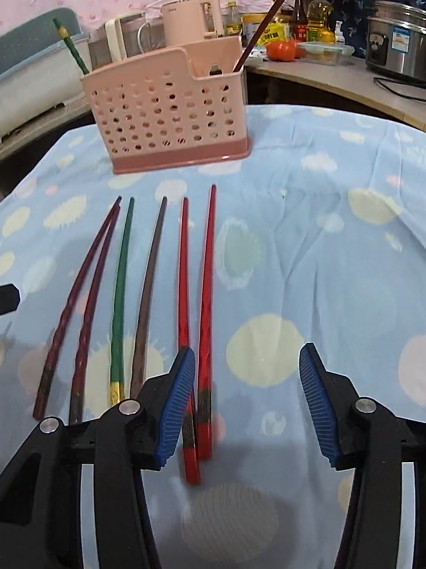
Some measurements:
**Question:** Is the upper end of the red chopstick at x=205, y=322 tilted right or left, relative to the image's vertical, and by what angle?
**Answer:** right by 2 degrees

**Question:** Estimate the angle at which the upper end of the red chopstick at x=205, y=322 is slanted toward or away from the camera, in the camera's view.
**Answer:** away from the camera by 39 degrees

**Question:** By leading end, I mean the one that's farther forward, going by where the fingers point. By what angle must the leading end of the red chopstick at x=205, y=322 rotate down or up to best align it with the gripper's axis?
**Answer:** turn it down by 38 degrees

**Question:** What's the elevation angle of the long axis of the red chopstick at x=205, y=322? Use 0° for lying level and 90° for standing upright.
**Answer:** 2 degrees

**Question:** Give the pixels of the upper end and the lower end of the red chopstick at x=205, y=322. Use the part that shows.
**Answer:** x=214, y=185 and x=204, y=459

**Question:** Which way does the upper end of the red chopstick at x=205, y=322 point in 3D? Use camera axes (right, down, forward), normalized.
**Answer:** x=0.03, y=-0.79, z=0.61

